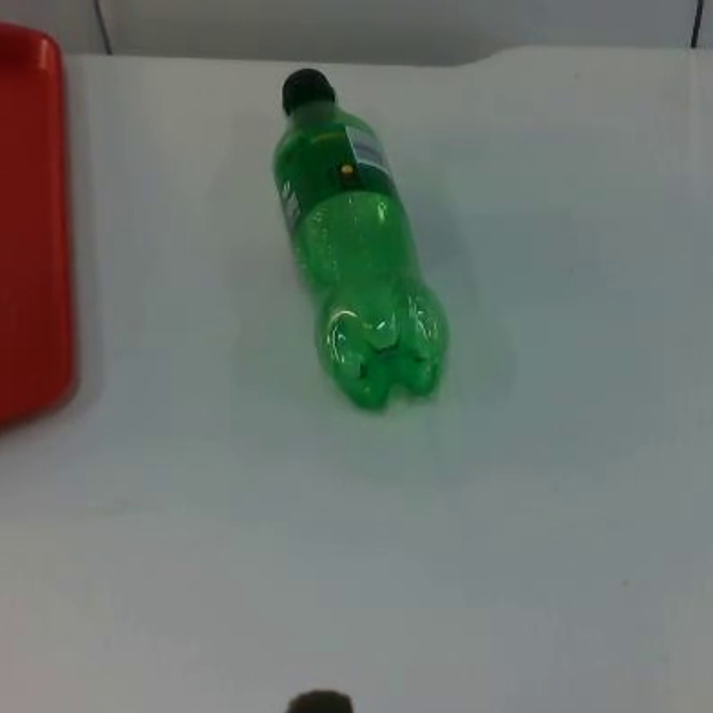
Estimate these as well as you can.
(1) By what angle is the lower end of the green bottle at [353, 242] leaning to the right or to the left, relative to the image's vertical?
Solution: To the right by 16°
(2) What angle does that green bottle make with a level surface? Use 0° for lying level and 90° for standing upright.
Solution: 6°
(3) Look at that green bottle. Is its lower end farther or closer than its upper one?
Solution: Closer
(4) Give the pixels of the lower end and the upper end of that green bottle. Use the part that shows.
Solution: [398, 402] and [303, 70]
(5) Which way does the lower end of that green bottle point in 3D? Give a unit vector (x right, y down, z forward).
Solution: [0.20, 0.75, -0.64]
